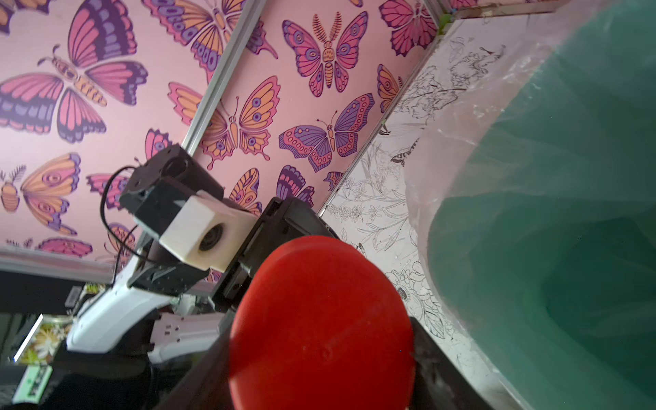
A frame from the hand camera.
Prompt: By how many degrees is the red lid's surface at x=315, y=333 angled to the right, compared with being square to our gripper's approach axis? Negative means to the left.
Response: 6

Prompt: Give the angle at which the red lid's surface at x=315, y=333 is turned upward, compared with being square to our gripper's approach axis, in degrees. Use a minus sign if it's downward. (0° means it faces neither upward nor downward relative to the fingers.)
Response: 40

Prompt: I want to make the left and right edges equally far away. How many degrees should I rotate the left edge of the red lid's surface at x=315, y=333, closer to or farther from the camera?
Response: Turn it 3 degrees farther from the camera

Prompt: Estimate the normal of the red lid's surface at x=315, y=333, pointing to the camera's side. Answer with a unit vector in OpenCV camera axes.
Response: x=0.10, y=-0.22, z=-0.97

